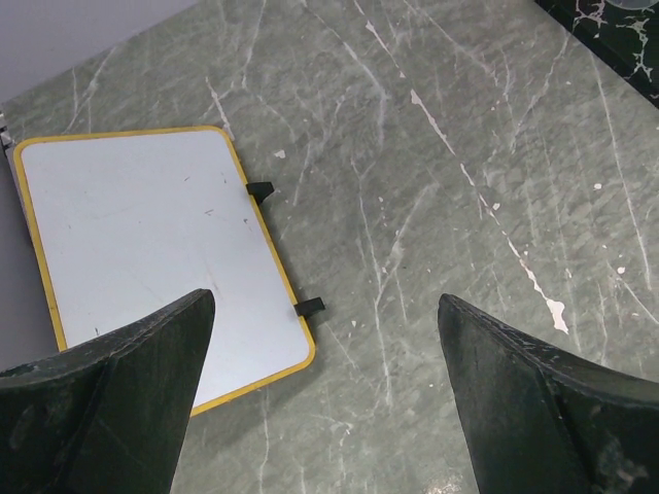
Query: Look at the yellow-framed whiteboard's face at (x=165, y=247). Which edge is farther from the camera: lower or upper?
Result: The upper edge.
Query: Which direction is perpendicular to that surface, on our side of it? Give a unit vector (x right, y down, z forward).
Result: x=0.40, y=-0.42, z=-0.81
